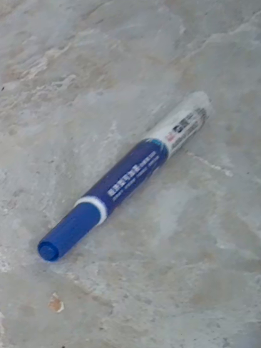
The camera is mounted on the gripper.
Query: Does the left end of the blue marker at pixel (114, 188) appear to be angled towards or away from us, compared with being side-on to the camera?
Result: Towards.
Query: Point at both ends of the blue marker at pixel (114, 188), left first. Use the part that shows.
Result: (42, 259) and (209, 96)
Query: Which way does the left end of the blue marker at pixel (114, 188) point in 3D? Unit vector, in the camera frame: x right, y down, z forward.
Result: (-0.47, 0.52, -0.71)
